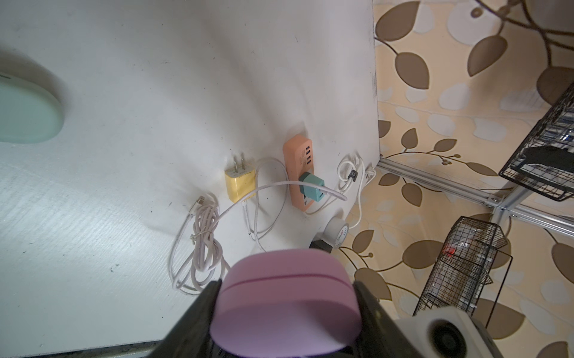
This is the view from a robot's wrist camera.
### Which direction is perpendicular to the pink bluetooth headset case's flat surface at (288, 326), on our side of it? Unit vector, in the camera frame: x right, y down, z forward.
x=0.06, y=0.39, z=-0.92

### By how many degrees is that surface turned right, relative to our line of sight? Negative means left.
6

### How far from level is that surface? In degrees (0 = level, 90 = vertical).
44 deg

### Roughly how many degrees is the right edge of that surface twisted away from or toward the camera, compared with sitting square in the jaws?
3 deg away

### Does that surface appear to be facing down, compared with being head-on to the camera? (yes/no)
Yes

